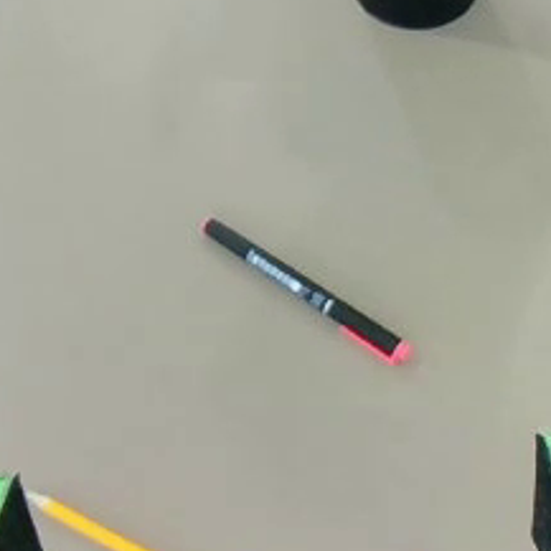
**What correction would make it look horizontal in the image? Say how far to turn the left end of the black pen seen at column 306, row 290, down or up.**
Turn it down by 34°.

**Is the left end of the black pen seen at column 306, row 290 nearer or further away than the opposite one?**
Further away.

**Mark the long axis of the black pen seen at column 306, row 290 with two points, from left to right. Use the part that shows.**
column 206, row 221 and column 407, row 358

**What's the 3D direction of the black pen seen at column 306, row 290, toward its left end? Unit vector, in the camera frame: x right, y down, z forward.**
(-0.78, -0.54, 0.31)

